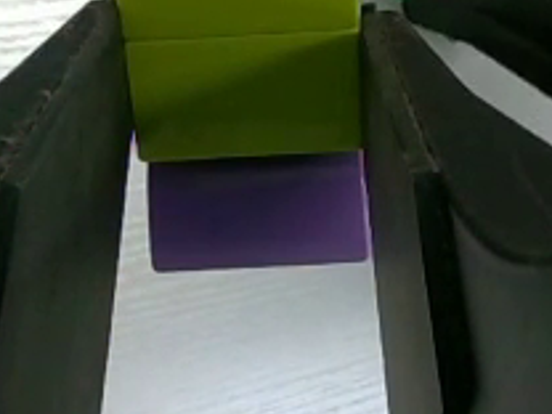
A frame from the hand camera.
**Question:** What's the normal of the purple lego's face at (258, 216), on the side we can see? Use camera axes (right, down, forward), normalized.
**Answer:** [-0.03, 0.49, -0.87]

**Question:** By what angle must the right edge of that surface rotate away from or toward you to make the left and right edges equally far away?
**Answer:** Turn it away from me by 3 degrees

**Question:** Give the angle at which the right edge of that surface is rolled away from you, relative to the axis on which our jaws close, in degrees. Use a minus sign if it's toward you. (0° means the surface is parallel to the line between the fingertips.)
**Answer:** -1

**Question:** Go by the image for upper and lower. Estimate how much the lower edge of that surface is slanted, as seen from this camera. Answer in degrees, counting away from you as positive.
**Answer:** 30

